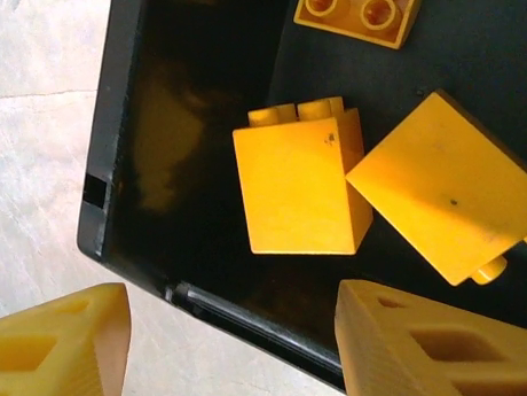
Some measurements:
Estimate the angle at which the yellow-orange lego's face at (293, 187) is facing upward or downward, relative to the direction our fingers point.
Up by 18°

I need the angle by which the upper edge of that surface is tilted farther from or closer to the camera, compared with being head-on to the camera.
Closer by 14°

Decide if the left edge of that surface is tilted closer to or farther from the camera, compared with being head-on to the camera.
Farther

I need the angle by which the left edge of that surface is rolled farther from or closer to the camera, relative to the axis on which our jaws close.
Farther by 25°

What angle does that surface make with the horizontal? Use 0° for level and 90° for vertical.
3°

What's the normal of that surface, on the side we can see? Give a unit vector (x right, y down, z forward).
[-0.36, 0.25, -0.90]

